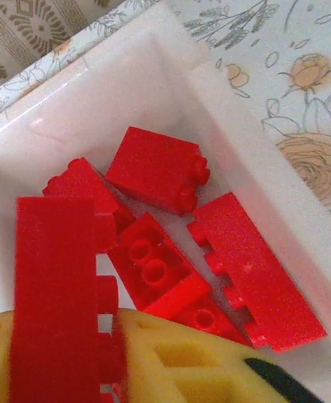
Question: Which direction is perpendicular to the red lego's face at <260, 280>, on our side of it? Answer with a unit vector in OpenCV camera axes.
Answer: [-0.22, -0.23, -0.95]

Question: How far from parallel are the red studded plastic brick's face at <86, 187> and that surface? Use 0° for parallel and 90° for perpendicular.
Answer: 8 deg.

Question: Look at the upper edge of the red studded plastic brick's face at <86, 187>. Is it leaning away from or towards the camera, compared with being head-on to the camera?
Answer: Away from the camera.

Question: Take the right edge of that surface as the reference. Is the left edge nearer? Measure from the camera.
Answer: No.

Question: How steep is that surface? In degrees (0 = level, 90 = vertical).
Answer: 6 deg.

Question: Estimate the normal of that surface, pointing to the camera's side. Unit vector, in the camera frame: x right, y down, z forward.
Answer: [-0.10, -0.30, -0.95]

